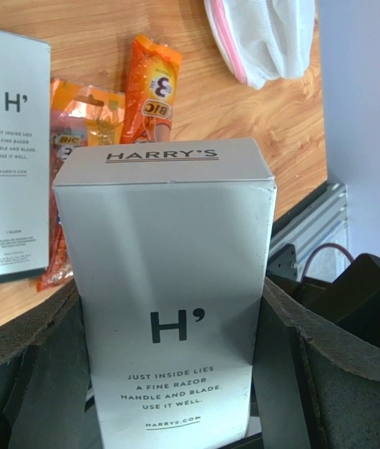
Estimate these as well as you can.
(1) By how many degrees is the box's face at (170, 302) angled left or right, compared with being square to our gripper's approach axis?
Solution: 5° right
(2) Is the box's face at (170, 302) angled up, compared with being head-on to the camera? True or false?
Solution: false
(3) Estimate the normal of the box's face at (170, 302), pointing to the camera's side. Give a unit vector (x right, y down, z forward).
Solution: x=0.10, y=0.49, z=-0.86
